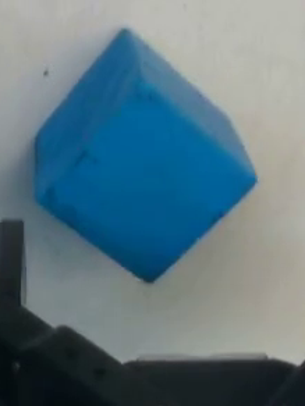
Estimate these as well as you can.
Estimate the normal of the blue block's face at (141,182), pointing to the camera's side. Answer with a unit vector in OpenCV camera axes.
(0.10, 0.49, -0.87)
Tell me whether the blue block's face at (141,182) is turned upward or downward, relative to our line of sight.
down
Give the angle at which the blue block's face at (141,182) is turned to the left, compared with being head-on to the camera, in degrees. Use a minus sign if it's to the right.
-6
